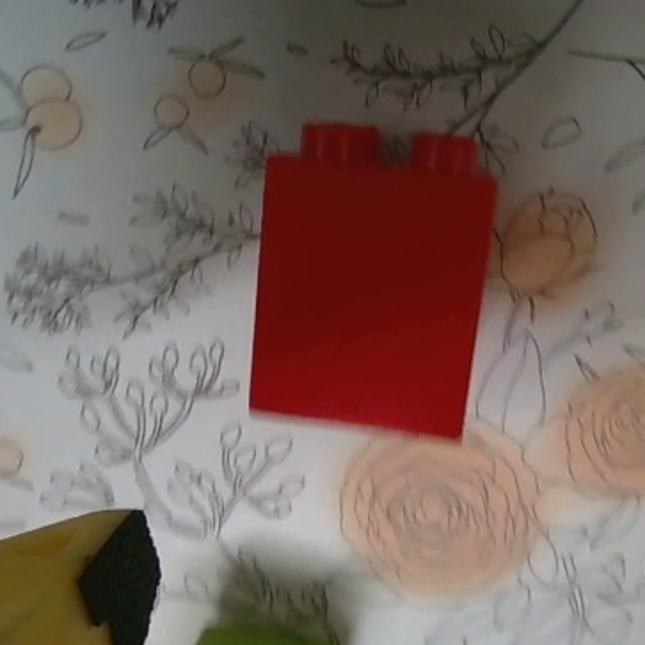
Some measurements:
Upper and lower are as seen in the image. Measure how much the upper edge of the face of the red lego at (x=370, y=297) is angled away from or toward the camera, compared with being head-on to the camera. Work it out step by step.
Normal (right, down, forward): (-0.19, 0.29, -0.94)
Result: toward the camera by 15°
